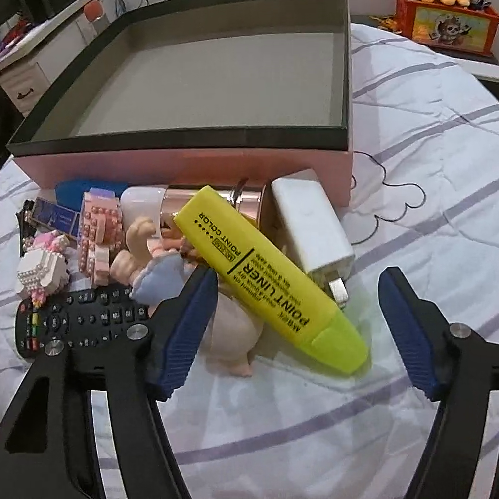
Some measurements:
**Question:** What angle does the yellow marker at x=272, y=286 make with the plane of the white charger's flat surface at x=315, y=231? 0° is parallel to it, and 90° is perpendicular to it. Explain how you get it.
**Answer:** Ends: right x=361, y=365; left x=189, y=200
Axis, left to right (right, down, forward): x=0.70, y=0.71, z=0.02
Other normal: x=-0.10, y=-0.33, z=-0.94
Result: 19°.

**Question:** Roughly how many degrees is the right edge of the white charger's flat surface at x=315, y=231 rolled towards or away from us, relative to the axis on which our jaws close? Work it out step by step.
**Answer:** Normal (right, down, forward): x=-0.10, y=-0.33, z=-0.94
Line between the fingertips: x=0.99, y=0.02, z=-0.15
Result: Away from us by 2°.

